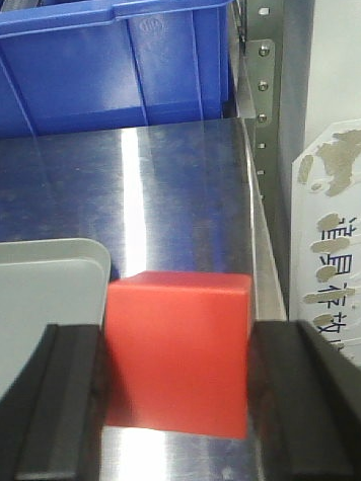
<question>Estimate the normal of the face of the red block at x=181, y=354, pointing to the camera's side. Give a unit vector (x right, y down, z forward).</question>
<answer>x=-0.16, y=0.11, z=-0.98</answer>
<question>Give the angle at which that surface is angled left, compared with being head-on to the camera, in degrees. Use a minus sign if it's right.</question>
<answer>10</answer>
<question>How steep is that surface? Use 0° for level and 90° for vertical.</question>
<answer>53°</answer>
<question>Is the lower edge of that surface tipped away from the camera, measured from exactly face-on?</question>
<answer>yes</answer>
